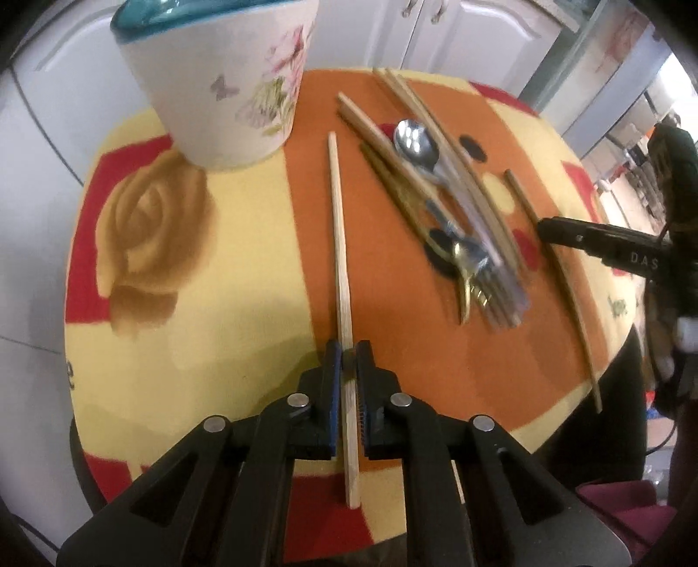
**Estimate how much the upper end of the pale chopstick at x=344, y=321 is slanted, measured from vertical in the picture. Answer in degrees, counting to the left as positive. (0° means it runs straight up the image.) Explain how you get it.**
Ends: upper x=333, y=131; lower x=355, y=508
Result: 3

